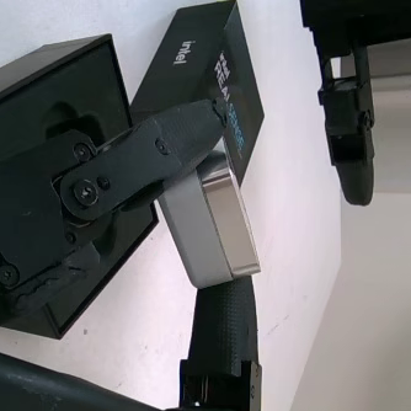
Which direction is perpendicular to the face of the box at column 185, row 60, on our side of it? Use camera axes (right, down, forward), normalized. (-0.24, -0.64, -0.73)
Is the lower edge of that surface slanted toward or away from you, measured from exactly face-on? toward
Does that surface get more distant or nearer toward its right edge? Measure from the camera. nearer
